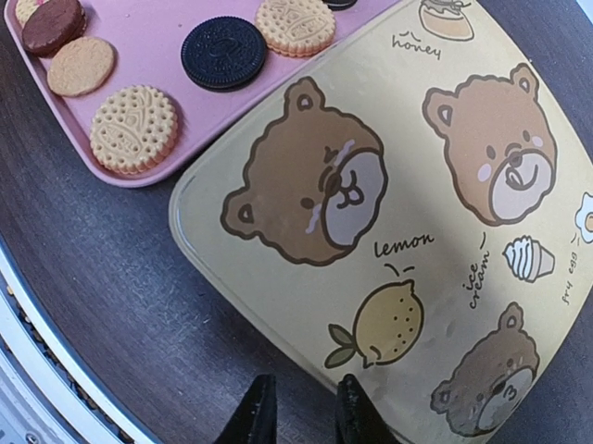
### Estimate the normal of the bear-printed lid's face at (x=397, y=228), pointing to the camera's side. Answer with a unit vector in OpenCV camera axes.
x=0.14, y=-0.04, z=-0.99

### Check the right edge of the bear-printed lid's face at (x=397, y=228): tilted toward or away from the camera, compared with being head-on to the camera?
Away from the camera

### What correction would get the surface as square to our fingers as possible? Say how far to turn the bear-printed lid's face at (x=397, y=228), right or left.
Turn it left by 10 degrees

